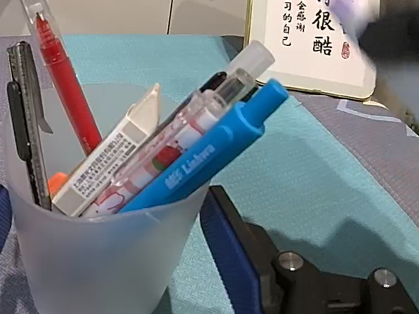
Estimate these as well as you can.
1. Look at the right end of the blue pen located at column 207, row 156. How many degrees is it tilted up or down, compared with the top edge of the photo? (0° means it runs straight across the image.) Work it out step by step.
Ends: right column 284, row 88; left column 126, row 218
Result: up by 40°
